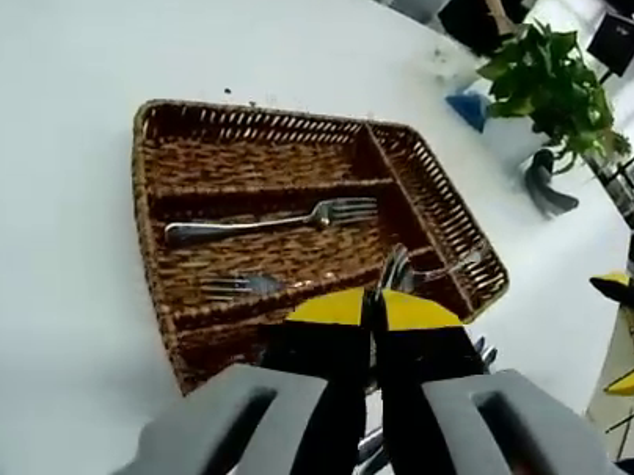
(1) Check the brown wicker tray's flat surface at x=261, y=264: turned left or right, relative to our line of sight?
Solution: Right.
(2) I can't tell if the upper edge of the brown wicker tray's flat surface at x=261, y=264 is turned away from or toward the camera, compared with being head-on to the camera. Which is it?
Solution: Away.
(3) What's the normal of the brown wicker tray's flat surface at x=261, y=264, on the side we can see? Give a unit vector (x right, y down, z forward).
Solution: [0.46, -0.44, -0.78]
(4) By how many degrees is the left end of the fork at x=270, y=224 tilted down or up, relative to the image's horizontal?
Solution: Down by 8°.
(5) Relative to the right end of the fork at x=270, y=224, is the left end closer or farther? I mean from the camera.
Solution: Closer.
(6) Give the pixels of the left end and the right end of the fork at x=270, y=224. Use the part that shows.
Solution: x=165, y=236 and x=376, y=205
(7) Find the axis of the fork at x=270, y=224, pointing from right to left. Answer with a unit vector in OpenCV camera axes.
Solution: [-0.83, 0.19, -0.52]
